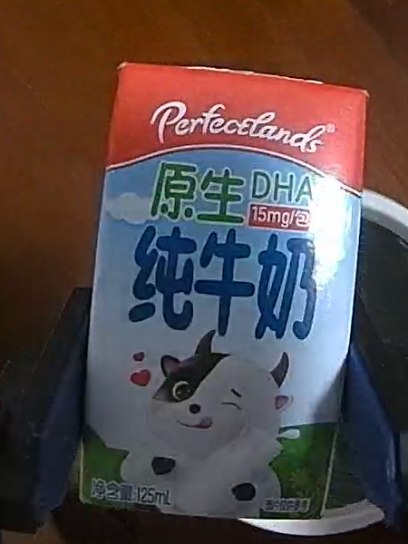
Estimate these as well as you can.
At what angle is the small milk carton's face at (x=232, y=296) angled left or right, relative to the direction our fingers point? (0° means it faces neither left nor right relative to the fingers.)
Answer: 3 degrees right.
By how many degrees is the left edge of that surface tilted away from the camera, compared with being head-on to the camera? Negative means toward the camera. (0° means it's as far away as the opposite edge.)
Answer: -6
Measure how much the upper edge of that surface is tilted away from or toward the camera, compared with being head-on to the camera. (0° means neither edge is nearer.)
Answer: 4 degrees toward the camera.
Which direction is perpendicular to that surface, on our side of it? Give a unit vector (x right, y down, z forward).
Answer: [0.05, 0.02, -1.00]
